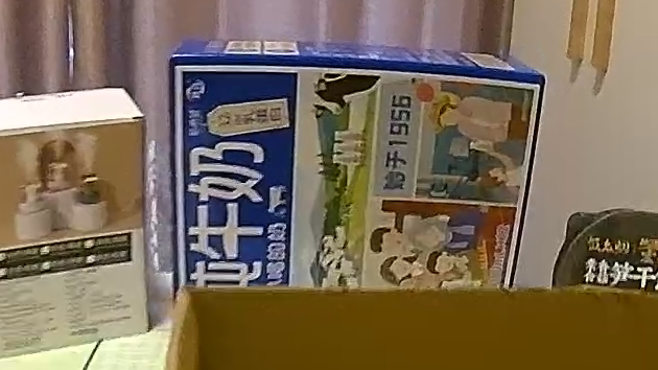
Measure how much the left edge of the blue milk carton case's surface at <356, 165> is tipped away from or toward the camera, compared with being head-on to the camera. 7 deg toward
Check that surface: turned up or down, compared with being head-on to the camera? down
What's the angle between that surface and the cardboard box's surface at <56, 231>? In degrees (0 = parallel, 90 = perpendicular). 21 deg
